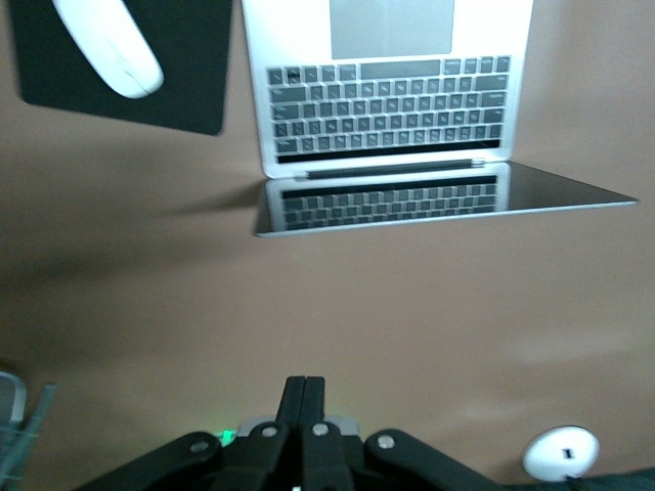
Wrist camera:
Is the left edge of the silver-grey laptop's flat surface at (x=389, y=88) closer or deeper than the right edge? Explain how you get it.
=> Normal (right, down, forward): [0.11, 0.41, -0.91]
Result: closer
